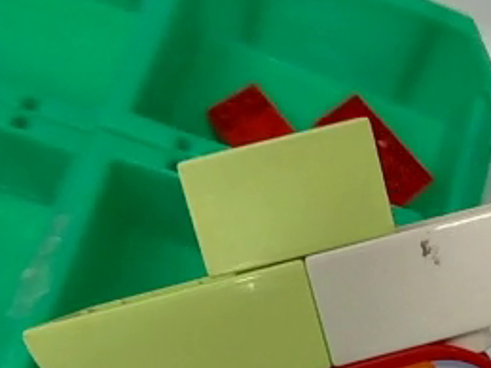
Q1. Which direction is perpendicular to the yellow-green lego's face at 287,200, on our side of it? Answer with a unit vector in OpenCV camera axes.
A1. [-0.10, -0.04, -0.99]

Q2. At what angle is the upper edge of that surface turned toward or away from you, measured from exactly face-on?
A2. away by 1°

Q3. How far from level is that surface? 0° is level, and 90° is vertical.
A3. 24°

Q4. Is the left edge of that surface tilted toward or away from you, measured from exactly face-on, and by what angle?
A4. away by 3°

